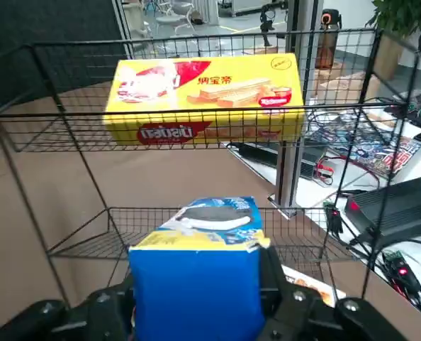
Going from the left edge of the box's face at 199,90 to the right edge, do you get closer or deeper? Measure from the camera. closer
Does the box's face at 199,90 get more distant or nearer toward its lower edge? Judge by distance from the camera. nearer
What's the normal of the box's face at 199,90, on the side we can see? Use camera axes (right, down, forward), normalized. x=-0.12, y=-0.52, z=-0.84
